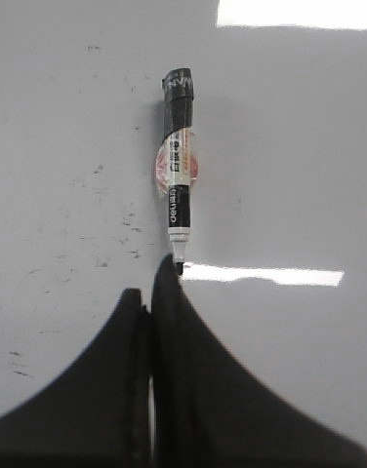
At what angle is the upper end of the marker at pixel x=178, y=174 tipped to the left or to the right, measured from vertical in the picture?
0 degrees
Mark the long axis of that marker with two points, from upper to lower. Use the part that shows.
x=177, y=68 and x=178, y=275
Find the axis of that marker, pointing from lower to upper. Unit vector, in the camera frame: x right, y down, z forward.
[-0.01, -1.00, 0.06]
